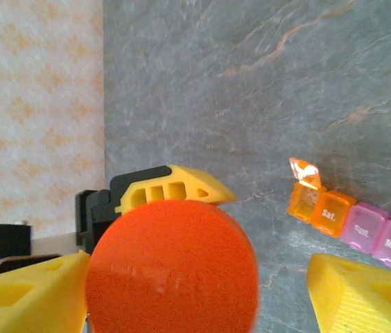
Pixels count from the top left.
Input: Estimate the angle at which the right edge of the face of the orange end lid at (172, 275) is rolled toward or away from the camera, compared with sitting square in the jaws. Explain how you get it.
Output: Normal (right, down, forward): x=-0.13, y=-0.23, z=-0.97
Line between the fingertips: x=1.00, y=0.00, z=-0.02
Result: 6° toward the camera
